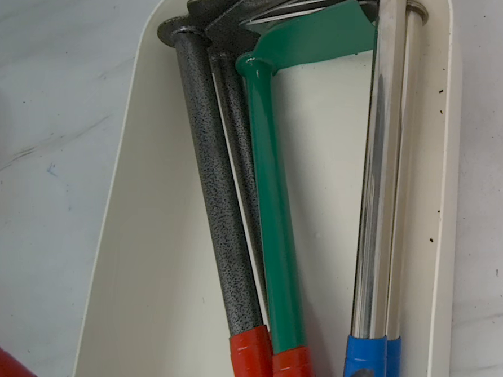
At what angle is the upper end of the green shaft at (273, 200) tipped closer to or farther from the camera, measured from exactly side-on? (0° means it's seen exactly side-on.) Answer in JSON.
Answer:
{"direction": "farther", "degrees": 20}
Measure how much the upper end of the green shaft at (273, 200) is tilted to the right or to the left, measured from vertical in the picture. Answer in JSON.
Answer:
{"direction": "left", "degrees": 7}
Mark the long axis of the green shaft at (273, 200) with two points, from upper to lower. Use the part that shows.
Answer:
(253, 53) and (292, 348)
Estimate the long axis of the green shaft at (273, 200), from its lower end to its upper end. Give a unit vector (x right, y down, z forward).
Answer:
(-0.11, -0.93, 0.34)
